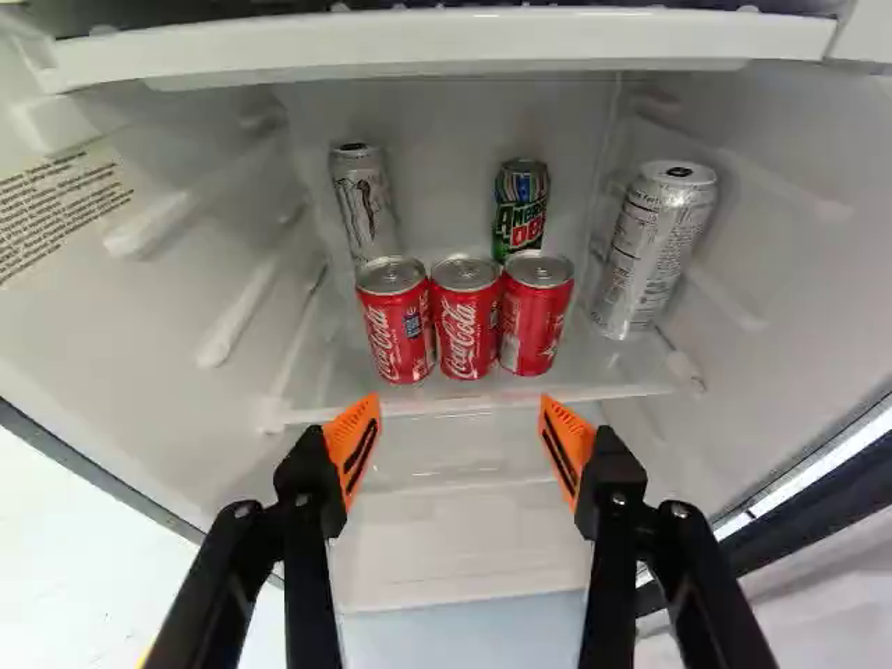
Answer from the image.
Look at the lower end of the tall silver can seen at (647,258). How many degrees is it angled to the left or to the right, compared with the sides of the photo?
left by 22 degrees
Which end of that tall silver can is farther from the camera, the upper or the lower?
lower
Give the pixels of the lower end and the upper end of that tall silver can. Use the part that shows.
(615,338) and (685,161)
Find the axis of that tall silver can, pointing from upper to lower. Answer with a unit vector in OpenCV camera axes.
[0.05, 0.75, 0.66]
